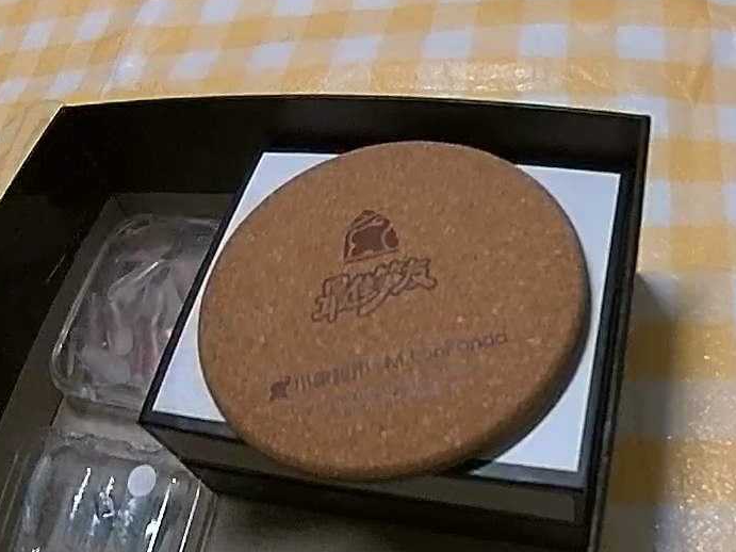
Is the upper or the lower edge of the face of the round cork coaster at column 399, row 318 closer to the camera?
the lower edge
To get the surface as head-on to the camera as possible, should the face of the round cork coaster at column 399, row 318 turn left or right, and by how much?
turn it 14° right
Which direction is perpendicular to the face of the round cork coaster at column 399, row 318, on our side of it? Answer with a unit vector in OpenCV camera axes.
(-0.24, -0.57, -0.78)
